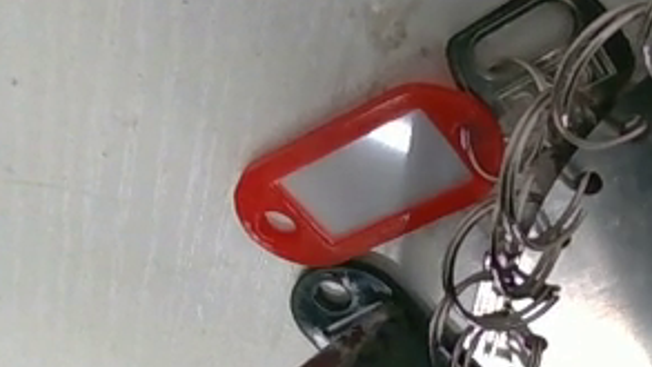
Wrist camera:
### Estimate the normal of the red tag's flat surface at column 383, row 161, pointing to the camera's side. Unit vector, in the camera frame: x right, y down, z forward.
x=-0.28, y=0.57, z=-0.77

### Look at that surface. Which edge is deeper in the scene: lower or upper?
Lower.

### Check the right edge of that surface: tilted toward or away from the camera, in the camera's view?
Toward.

